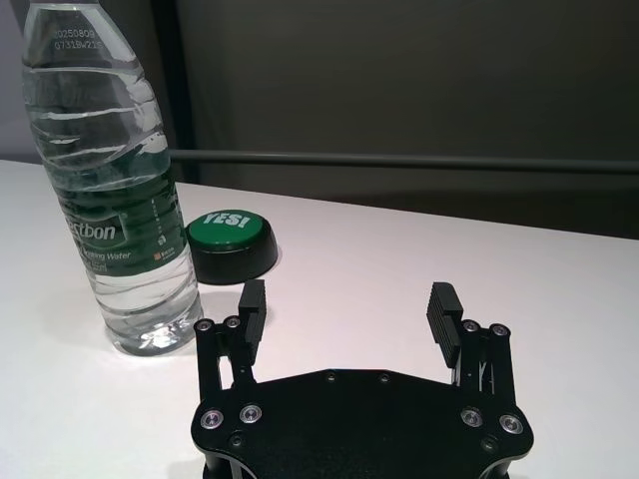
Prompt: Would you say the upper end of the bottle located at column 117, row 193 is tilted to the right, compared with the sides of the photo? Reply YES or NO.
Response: NO

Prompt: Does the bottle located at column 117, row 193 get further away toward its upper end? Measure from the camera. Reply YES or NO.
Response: NO

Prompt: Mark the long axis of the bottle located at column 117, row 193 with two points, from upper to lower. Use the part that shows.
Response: column 58, row 0 and column 165, row 352

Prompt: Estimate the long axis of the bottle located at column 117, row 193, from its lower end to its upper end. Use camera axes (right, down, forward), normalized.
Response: [-0.01, -0.86, -0.51]

